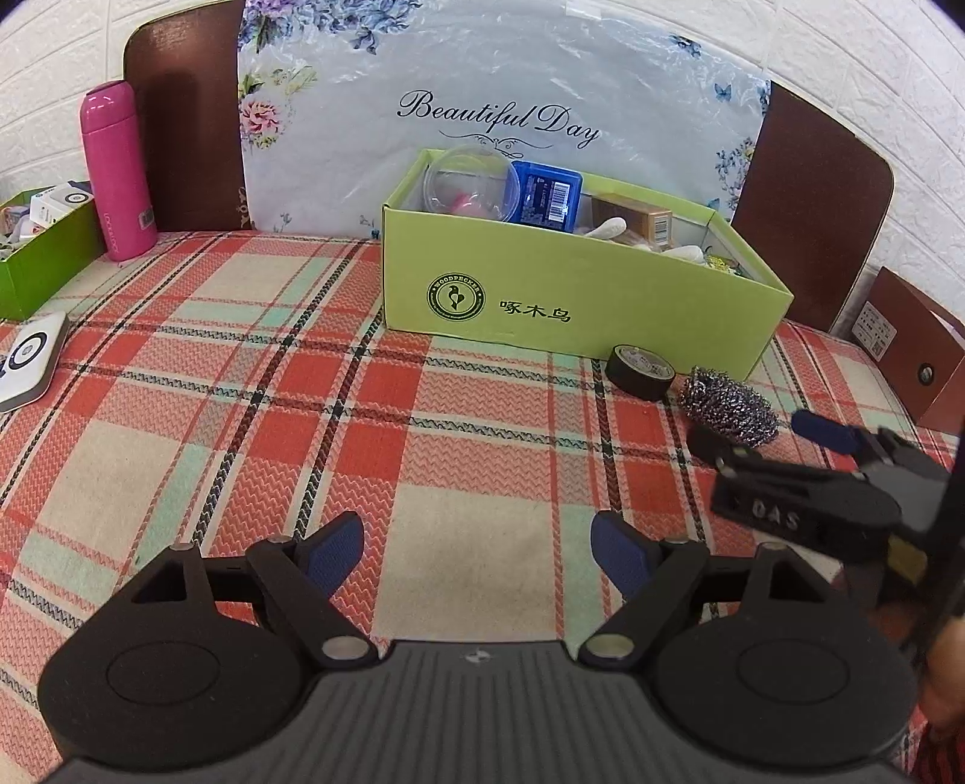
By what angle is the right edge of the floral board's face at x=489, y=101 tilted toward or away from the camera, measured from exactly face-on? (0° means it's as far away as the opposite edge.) Toward by 1°.
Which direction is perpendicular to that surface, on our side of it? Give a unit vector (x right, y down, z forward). x=-0.04, y=0.67, z=-0.74
